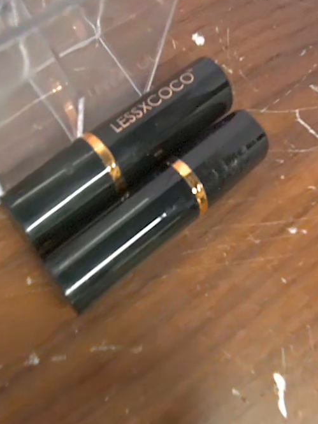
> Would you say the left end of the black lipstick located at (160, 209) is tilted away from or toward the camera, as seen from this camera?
toward the camera
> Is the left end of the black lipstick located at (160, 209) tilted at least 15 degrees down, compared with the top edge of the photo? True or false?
true
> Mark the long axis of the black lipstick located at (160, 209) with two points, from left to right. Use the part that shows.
(60, 289) and (262, 128)
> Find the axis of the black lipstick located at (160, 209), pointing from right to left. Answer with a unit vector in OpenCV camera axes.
x=-0.76, y=0.56, z=-0.32
